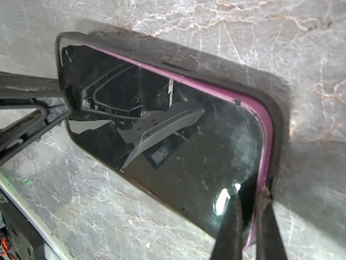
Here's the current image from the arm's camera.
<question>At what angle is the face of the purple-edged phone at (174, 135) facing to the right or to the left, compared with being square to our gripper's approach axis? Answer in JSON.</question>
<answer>{"direction": "left", "degrees": 29}</answer>
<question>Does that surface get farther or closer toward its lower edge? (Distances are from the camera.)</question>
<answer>farther</answer>
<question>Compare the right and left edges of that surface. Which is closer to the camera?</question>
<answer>the right edge</answer>
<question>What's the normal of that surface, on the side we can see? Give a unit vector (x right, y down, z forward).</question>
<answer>x=-0.71, y=0.37, z=-0.61</answer>
